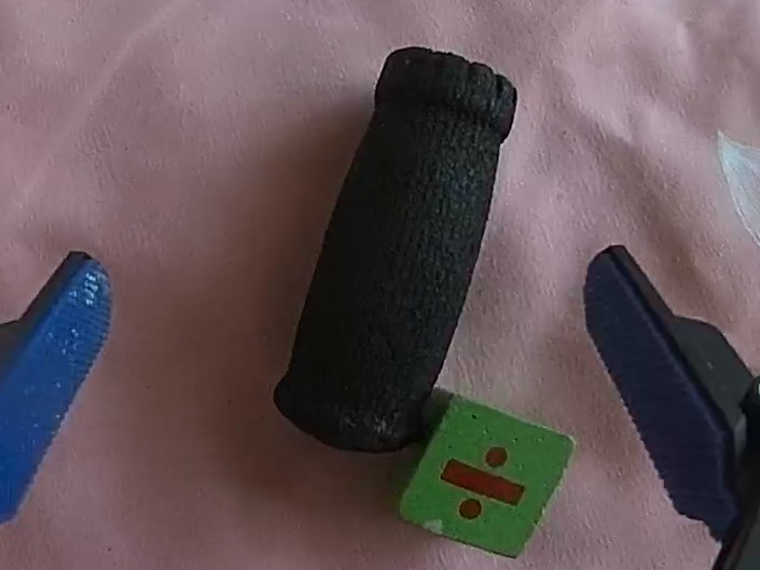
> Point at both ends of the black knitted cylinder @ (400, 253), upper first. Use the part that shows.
(457, 56) and (337, 447)
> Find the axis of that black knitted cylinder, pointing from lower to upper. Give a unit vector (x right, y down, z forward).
x=0.29, y=-0.96, z=0.00
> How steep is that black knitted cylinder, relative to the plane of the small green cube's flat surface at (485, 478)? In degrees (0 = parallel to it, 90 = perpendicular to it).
7 degrees
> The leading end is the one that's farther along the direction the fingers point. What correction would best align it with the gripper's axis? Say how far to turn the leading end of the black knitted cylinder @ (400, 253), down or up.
Turn it 58 degrees down
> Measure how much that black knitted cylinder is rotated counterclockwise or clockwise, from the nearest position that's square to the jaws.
20 degrees clockwise
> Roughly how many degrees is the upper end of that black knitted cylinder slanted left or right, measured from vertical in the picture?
17 degrees right
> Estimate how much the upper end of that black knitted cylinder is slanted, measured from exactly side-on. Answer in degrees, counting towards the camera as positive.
-3
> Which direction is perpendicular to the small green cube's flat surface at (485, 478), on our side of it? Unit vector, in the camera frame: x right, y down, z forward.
x=0.06, y=-0.10, z=-0.99
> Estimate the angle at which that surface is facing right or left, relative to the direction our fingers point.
1 degree right
